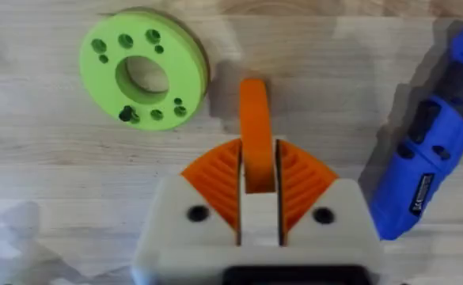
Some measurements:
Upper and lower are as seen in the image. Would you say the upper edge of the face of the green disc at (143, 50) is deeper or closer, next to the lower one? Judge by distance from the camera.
closer

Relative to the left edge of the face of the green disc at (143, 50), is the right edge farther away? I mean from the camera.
no

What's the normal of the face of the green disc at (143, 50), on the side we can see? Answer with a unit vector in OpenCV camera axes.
[-0.07, 0.58, -0.81]

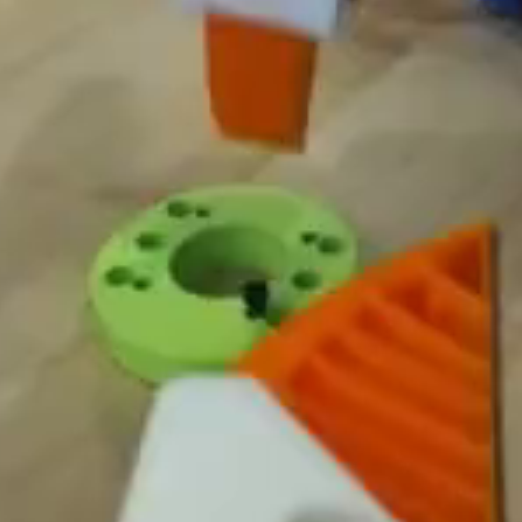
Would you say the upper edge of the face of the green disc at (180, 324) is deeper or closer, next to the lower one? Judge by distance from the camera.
deeper

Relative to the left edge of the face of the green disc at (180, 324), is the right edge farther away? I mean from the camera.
no

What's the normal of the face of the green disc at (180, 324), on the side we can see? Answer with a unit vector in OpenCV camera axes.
[-0.10, -0.77, -0.63]

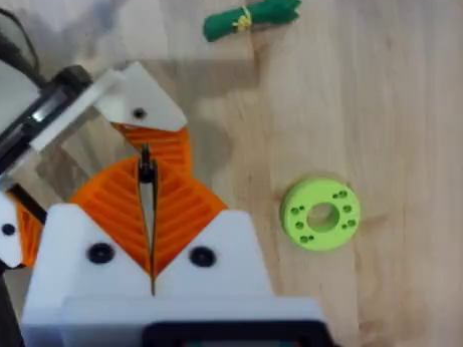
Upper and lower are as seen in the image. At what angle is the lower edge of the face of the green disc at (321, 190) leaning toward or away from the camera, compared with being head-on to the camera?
away from the camera by 18 degrees

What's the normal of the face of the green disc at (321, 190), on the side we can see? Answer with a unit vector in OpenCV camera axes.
[0.20, 0.25, -0.95]

